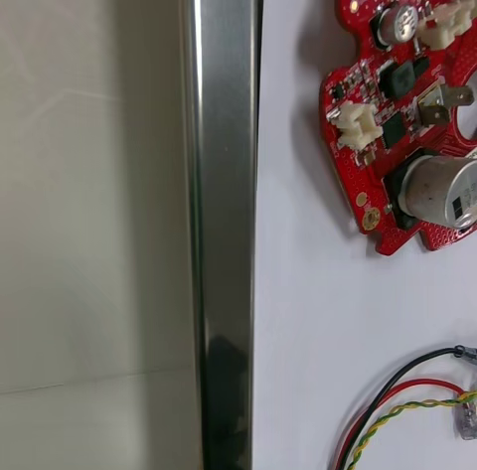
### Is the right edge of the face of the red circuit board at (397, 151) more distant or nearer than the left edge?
More distant.

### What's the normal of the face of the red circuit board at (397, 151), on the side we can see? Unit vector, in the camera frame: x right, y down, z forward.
x=0.36, y=0.14, z=-0.92

